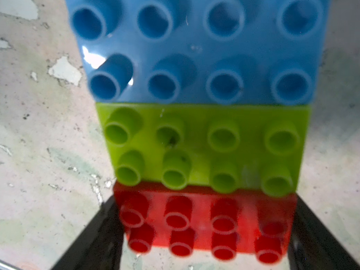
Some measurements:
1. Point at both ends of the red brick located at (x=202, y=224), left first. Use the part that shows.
(x=108, y=215) and (x=301, y=234)
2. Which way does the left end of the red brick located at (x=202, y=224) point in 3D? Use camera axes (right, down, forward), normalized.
x=-0.99, y=-0.07, z=0.12
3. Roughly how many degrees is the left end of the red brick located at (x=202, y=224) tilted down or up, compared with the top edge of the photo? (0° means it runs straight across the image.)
up by 6°
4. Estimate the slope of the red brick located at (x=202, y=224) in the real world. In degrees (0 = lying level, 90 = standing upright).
4°
